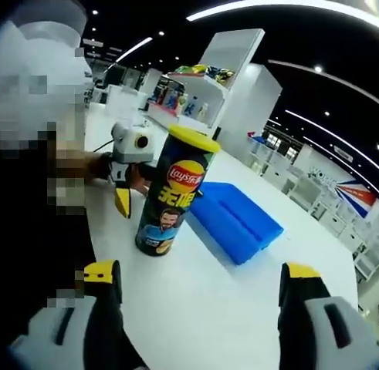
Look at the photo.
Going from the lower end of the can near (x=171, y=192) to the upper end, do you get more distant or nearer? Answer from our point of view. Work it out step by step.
Ends: upper (x=197, y=131); lower (x=148, y=254)
Axis, lower to upper (right, down, forward): (0.37, -0.82, -0.45)
Result: Nearer.

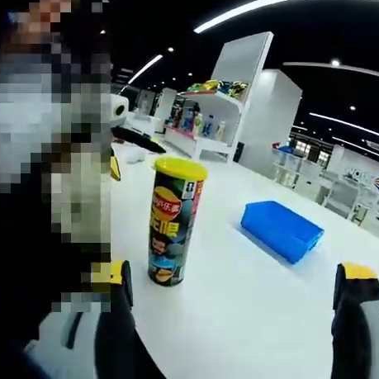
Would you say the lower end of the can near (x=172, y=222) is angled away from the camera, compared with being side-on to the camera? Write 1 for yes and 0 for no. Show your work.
Ends: lower (x=165, y=286); upper (x=185, y=159)
Axis, upper to lower (right, down, forward): (-0.21, 0.90, 0.37)
Result: 1

